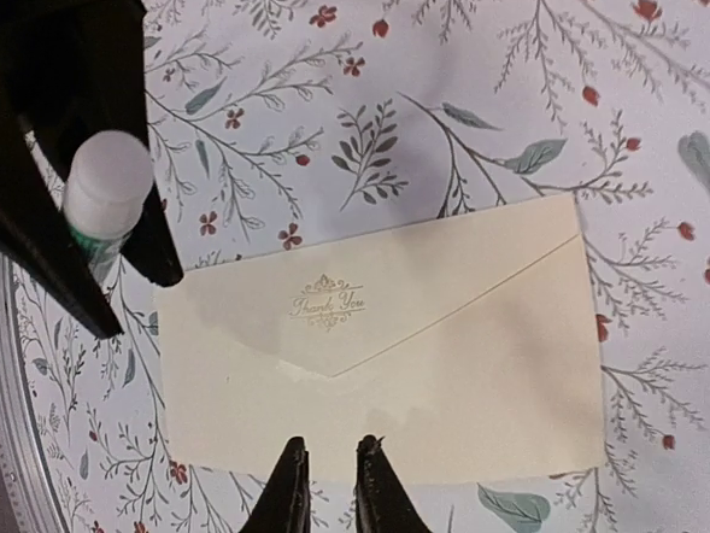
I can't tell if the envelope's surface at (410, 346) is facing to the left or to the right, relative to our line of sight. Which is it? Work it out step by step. Normal (right, down, forward): x=-0.37, y=-0.11, z=-0.92
Result: left
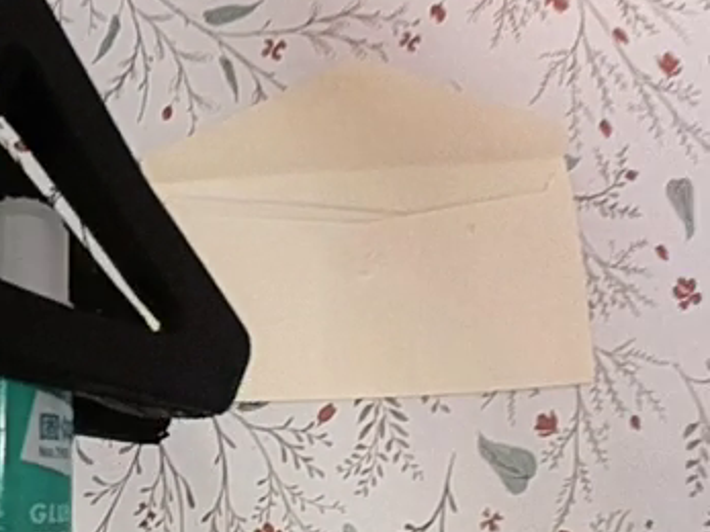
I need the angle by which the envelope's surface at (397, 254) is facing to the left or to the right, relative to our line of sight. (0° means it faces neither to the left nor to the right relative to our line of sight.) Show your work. Normal (right, down, forward): x=0.06, y=-0.27, z=-0.96
Result: right by 7°
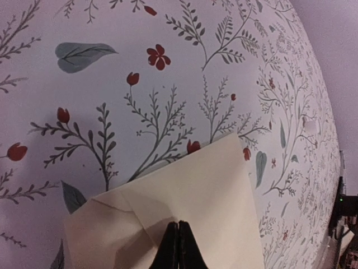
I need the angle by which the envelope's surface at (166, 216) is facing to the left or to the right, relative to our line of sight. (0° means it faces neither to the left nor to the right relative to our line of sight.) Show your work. Normal (right, down, forward): x=0.55, y=-0.10, z=-0.83
Result: right by 31°
